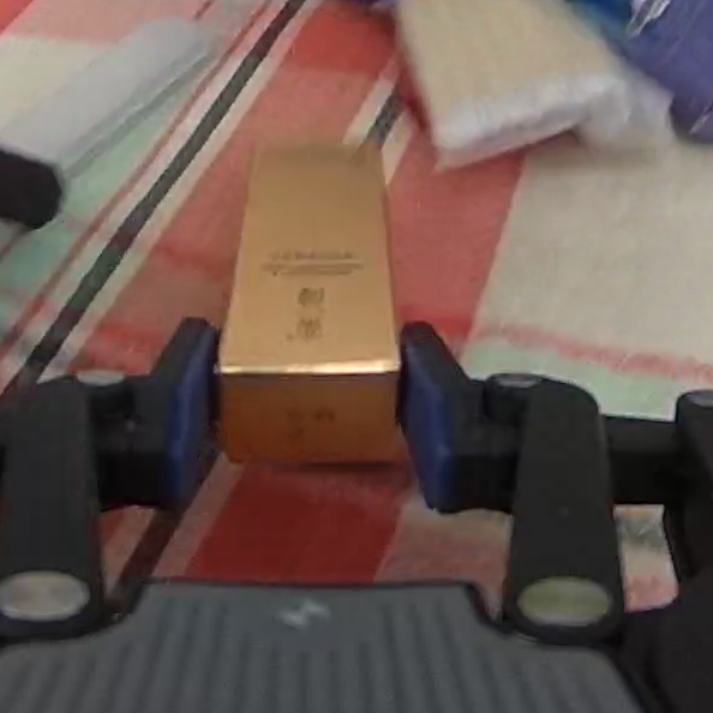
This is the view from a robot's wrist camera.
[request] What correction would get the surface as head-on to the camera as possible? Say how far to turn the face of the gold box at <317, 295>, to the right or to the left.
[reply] turn it 4 degrees right
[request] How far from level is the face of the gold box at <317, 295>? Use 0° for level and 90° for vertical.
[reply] 12 degrees
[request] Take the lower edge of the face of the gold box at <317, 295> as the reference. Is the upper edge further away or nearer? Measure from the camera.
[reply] further away
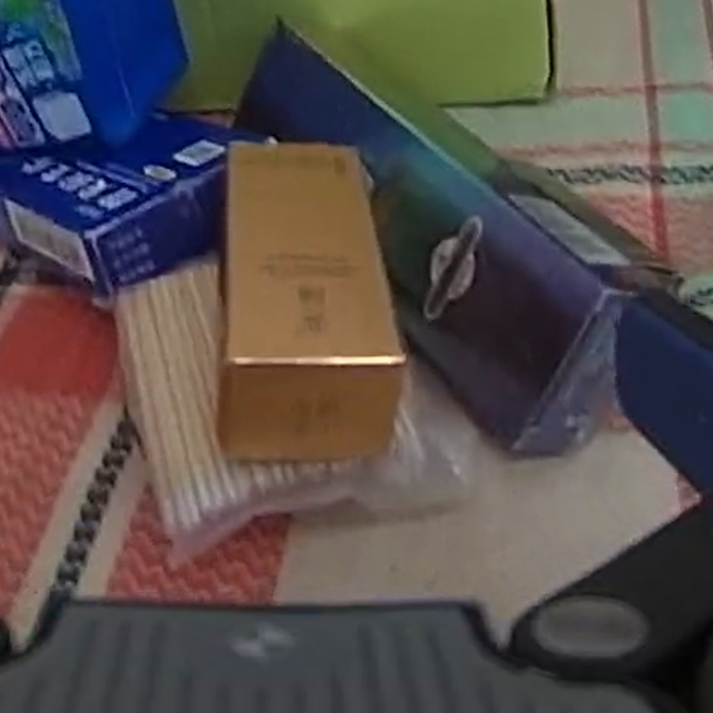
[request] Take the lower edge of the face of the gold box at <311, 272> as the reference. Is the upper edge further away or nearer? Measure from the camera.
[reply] further away
